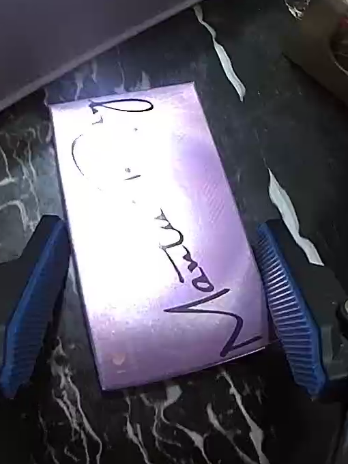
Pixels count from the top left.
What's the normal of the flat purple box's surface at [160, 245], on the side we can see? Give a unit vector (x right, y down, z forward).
x=0.08, y=-0.28, z=-0.96
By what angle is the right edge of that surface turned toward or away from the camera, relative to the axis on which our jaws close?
Away by 1 degree.
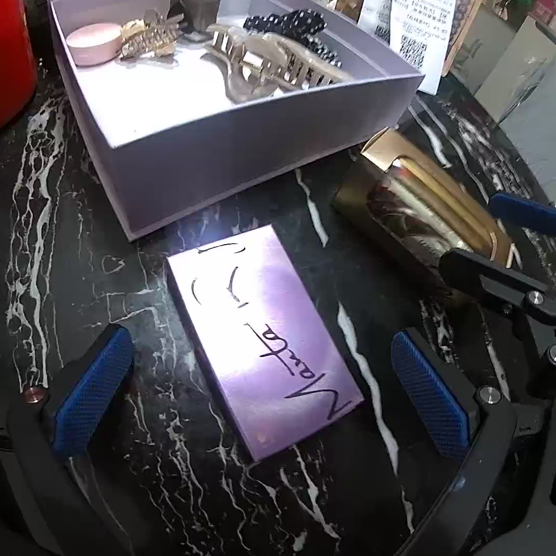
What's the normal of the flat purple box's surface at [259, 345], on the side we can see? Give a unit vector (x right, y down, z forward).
x=0.25, y=-0.38, z=-0.89
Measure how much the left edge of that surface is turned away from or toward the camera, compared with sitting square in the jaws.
Toward by 10 degrees.
